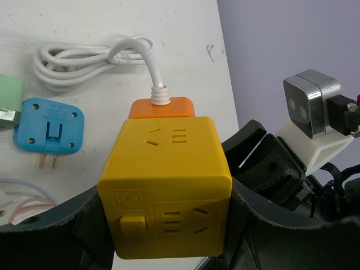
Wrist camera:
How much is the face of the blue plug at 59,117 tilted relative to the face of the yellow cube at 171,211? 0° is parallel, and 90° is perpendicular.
56 degrees
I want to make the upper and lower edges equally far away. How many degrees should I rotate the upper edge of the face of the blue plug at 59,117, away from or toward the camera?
Turn it 10 degrees toward the camera
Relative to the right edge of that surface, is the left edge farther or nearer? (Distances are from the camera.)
Nearer
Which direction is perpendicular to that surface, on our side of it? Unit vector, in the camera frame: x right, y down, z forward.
(0.76, -0.10, -0.64)
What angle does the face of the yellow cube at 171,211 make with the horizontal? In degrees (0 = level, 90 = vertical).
56 degrees
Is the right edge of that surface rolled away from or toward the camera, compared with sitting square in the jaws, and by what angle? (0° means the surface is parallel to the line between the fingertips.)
2 degrees away from the camera
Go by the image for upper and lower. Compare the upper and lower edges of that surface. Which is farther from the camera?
The lower edge
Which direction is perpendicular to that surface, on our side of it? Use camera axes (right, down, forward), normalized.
(0.02, 0.42, -0.91)
